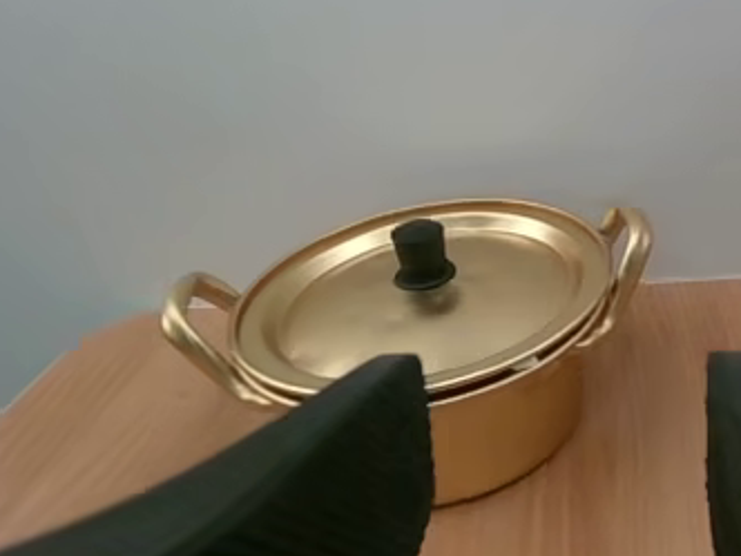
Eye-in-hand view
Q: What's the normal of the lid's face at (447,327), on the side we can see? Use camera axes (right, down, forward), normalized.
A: x=-0.20, y=-0.88, z=-0.44
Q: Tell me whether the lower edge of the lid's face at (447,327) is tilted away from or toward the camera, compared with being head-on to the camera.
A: Toward.
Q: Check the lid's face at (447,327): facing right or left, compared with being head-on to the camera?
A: Left.
